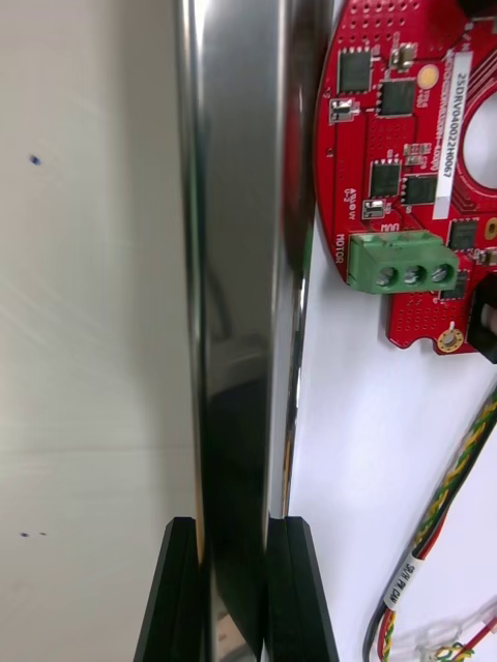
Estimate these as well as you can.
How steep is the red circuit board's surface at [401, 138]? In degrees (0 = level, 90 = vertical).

1 degree

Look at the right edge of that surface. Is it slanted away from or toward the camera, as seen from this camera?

away from the camera

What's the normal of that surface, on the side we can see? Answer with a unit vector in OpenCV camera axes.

x=0.12, y=0.39, z=-0.91

